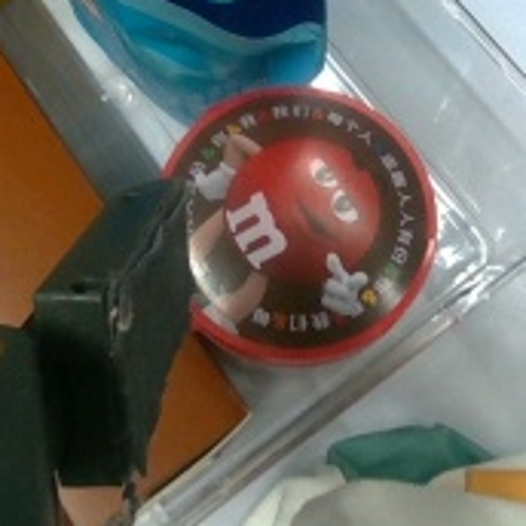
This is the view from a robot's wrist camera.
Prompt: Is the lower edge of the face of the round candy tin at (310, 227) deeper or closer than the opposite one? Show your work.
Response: Normal (right, down, forward): x=-0.03, y=-0.13, z=-0.99
Result: closer

